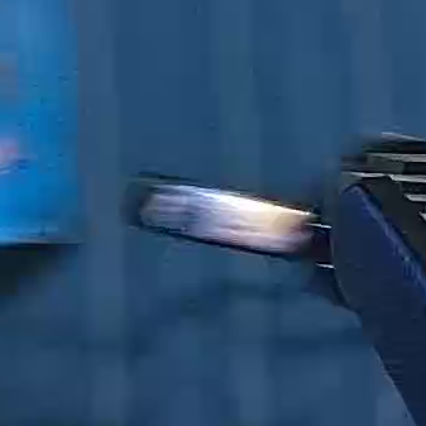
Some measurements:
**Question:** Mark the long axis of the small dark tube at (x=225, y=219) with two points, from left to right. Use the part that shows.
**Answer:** (x=139, y=203) and (x=312, y=234)

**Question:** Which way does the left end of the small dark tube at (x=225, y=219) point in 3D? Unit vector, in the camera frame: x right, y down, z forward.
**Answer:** x=-0.98, y=-0.20, z=-0.02

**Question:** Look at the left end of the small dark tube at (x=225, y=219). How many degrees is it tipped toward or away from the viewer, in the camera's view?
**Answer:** toward by 2°

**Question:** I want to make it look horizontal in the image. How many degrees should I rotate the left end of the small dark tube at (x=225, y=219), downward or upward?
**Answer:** turn it down by 10°

